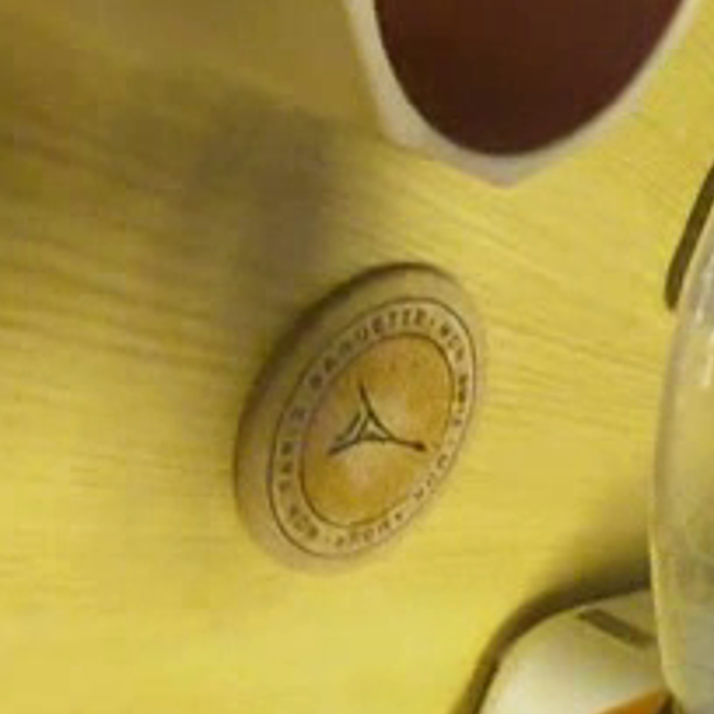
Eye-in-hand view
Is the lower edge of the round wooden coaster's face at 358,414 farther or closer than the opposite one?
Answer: farther
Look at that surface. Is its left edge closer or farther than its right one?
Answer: closer
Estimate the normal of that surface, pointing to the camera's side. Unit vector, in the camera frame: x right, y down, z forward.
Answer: (0.72, 0.31, -0.62)
